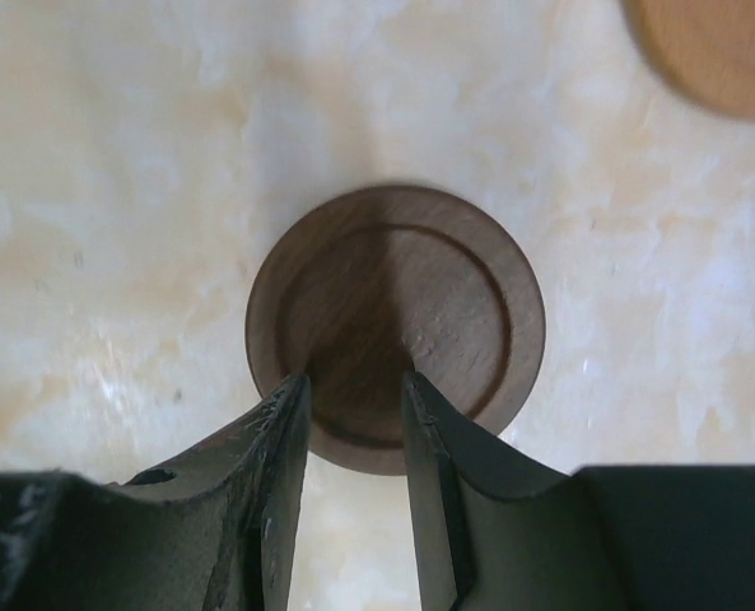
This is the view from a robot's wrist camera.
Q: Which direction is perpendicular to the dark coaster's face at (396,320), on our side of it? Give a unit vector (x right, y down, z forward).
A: (0.01, 0.26, -0.97)
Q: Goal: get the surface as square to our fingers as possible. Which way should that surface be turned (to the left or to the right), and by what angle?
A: Turn it right by 1°.
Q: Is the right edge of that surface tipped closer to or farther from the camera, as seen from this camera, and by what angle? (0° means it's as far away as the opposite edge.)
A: Farther by 3°.
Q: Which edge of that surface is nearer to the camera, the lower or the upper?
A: Upper.
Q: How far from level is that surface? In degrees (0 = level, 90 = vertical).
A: 3°.
